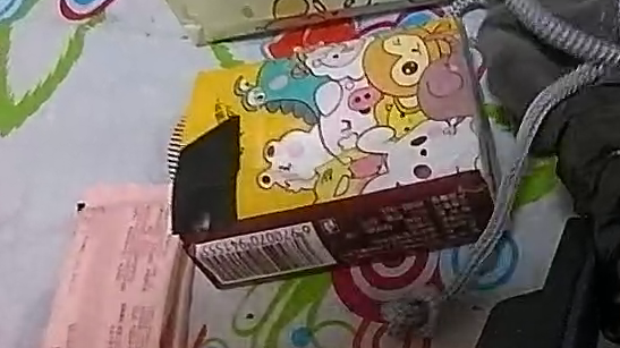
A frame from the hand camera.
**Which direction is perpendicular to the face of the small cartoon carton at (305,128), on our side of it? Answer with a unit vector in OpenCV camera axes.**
[-0.36, -0.49, -0.79]

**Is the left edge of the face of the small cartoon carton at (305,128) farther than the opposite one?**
yes

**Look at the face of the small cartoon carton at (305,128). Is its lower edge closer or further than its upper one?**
closer

